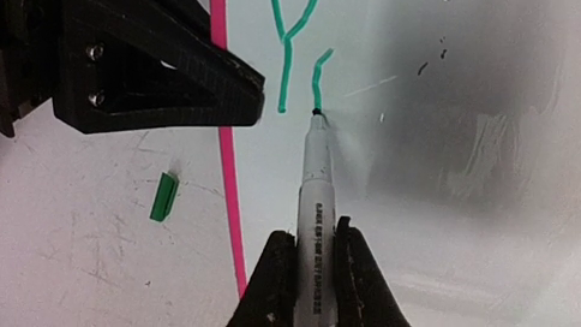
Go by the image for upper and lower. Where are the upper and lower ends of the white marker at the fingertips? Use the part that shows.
(316, 109) and (314, 326)
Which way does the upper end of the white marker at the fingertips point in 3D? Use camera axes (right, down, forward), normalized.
[0.06, -0.66, 0.75]
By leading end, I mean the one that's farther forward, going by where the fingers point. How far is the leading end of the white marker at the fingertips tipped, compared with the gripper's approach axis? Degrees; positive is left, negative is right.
-1
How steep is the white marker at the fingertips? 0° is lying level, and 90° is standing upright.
30°.
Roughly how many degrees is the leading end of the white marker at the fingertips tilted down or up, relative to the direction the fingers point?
2° down.
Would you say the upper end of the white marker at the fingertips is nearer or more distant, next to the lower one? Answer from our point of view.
More distant.
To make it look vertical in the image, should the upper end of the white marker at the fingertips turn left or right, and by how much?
Turn it 1° left.
